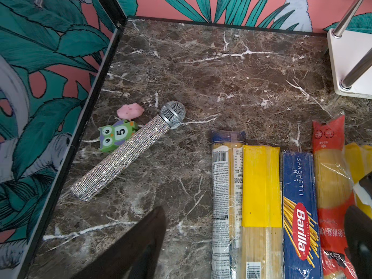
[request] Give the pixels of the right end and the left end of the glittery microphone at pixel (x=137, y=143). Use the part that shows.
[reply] (x=182, y=104) and (x=76, y=196)
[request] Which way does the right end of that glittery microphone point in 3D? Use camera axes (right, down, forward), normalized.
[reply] [0.73, -0.68, 0.01]
